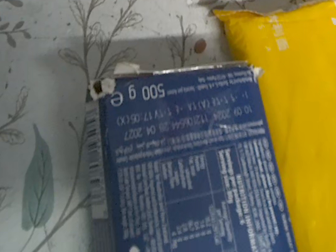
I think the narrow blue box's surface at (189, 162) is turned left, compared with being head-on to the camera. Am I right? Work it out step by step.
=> Normal (right, down, forward): [0.19, -0.08, -0.98]
Result: no
